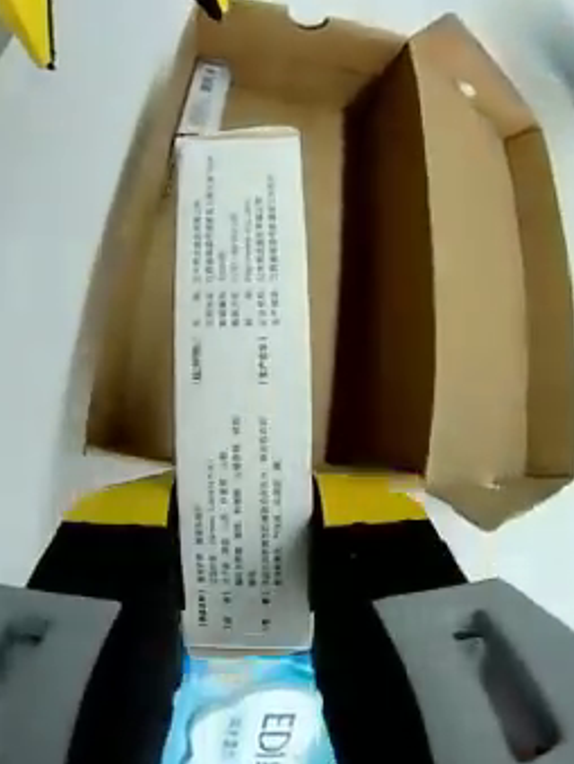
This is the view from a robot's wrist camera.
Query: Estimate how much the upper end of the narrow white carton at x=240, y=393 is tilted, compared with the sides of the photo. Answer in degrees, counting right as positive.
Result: -1
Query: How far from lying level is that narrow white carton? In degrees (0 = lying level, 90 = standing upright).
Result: 8°
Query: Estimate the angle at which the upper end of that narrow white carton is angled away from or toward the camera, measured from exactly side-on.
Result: 2° toward
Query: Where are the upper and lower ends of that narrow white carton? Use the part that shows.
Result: x=238, y=129 and x=244, y=652
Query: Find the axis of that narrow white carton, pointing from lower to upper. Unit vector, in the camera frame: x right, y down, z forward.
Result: x=-0.02, y=-1.00, z=0.00
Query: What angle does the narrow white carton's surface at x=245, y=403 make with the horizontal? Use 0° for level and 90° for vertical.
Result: 12°
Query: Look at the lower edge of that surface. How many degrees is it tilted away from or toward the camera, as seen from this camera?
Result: 2° away
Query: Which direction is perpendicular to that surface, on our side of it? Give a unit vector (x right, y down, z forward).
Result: x=0.05, y=0.00, z=-1.00
